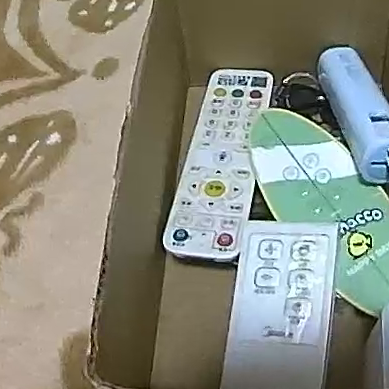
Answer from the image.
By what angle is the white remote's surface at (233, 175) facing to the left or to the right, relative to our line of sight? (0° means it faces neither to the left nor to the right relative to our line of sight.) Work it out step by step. Normal (right, down, forward): [-0.12, -0.62, -0.78]
Result: left by 6 degrees
